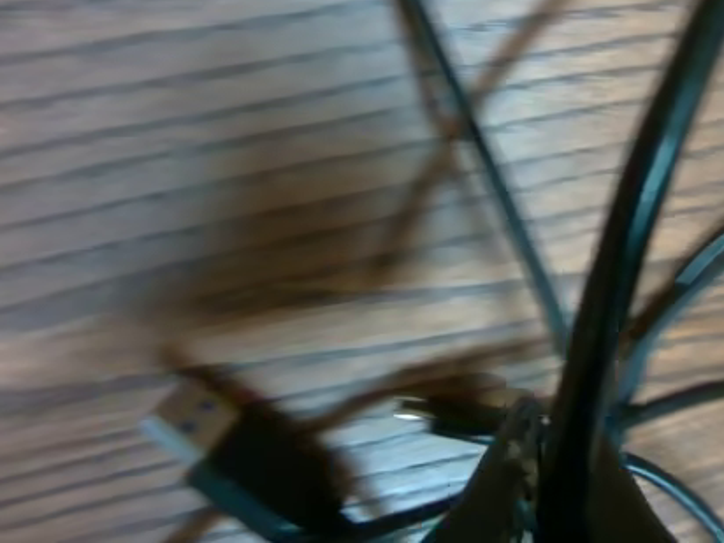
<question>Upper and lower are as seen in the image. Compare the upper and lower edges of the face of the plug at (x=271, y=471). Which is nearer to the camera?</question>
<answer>The lower edge</answer>
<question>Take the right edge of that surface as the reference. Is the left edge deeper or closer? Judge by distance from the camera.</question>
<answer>Closer</answer>
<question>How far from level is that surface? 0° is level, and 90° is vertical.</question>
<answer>70 degrees</answer>
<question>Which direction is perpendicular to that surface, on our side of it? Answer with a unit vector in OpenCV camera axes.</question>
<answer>[0.70, -0.55, -0.46]</answer>
